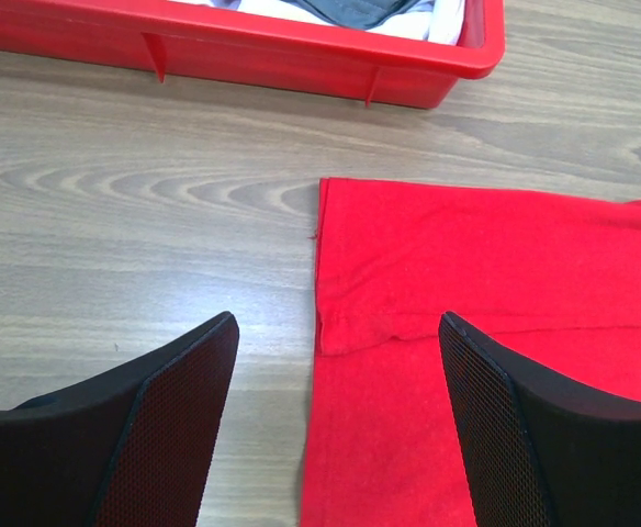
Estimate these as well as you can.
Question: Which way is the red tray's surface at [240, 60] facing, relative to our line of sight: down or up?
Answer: down

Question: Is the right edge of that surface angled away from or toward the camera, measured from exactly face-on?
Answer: toward the camera

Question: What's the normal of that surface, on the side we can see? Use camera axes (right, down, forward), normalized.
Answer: [-0.08, 0.99, -0.07]

